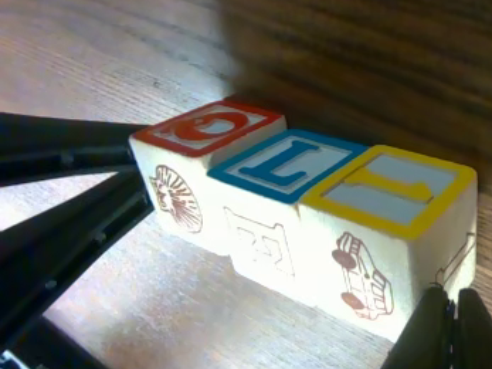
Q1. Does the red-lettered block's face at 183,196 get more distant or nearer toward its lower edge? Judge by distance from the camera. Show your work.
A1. Normal (right, down, forward): x=-0.74, y=0.44, z=-0.51
Result: More distant

